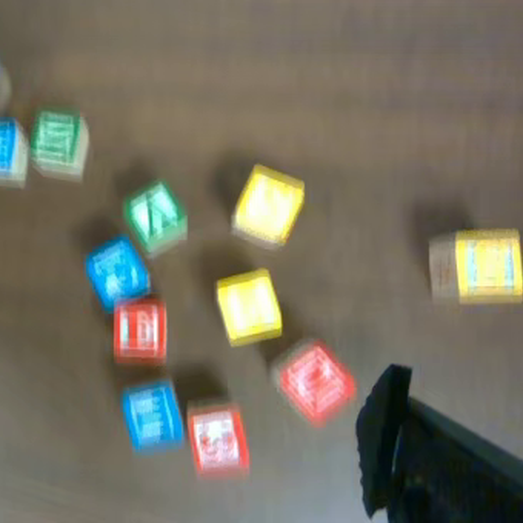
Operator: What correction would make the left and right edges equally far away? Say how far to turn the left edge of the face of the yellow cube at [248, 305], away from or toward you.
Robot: turn it away from me by 5 deg
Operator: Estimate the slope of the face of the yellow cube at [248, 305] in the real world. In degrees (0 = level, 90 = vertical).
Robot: 4 deg
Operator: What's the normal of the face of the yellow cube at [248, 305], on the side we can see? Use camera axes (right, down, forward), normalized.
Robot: [0.11, -0.03, -0.99]
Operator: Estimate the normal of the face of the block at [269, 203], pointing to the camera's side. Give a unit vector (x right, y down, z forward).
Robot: [0.13, -0.04, -0.99]
